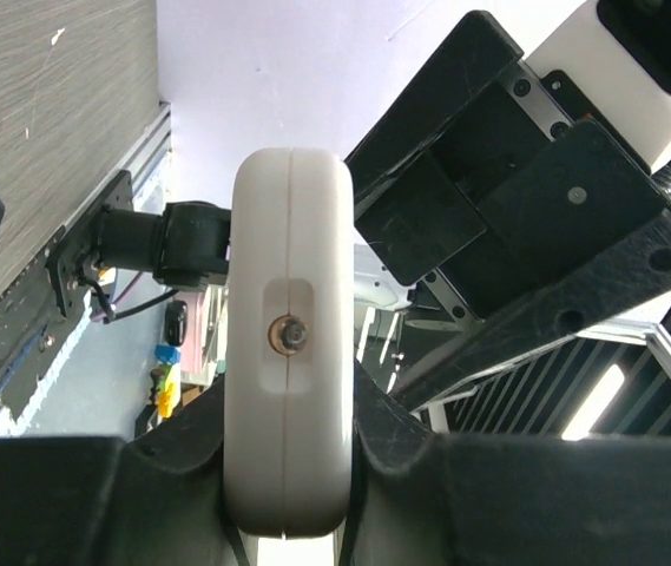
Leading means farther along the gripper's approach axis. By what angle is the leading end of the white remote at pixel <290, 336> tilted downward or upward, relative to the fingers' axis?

33° upward

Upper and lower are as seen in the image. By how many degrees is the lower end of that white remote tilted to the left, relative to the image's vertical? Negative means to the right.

2

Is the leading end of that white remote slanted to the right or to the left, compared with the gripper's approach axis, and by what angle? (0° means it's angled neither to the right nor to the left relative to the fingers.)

2° to the right

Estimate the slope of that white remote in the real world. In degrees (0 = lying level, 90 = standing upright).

5°

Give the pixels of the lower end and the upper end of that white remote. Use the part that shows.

<283, 537> and <298, 149>

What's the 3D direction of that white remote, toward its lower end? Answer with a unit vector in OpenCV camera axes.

[-0.03, 0.99, -0.13]

